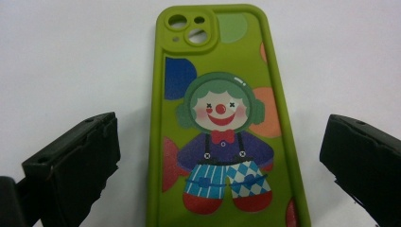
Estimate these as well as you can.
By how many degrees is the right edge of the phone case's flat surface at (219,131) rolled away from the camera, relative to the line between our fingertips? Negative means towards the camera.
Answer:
0
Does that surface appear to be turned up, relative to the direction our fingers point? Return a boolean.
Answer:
true
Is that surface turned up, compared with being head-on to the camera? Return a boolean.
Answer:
true
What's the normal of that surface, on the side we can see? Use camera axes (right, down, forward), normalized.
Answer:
x=0.00, y=-0.36, z=-0.93
